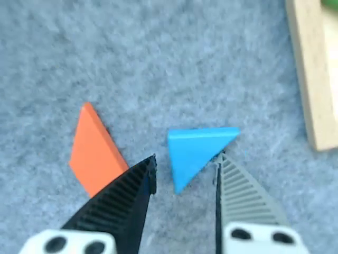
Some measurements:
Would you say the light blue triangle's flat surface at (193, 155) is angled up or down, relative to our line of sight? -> Down.
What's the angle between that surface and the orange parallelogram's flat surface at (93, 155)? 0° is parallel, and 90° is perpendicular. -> 5°.
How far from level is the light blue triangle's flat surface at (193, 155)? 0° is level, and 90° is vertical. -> 4°.
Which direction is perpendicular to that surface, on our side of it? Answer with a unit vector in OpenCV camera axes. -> [-0.04, 0.40, -0.92]
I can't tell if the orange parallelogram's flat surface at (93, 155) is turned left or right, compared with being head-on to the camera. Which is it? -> Left.
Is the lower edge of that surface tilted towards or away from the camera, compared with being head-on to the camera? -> Away.
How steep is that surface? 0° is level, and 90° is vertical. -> 2°.
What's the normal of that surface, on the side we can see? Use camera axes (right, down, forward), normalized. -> [-0.10, 0.35, -0.93]
